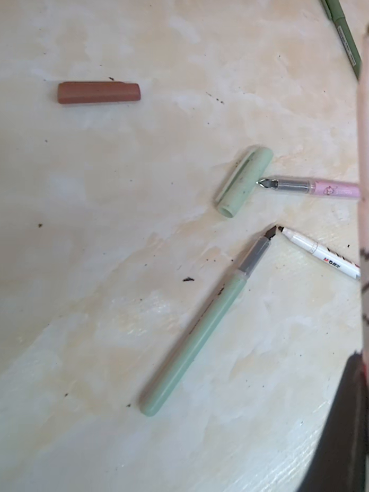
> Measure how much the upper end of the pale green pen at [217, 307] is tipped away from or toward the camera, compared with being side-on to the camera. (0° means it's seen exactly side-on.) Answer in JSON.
{"direction": "away", "degrees": 7}
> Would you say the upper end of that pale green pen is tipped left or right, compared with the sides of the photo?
right
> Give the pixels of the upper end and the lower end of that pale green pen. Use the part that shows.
[274, 225] and [143, 413]
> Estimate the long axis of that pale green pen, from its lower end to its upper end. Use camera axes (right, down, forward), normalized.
(0.61, -0.77, 0.19)
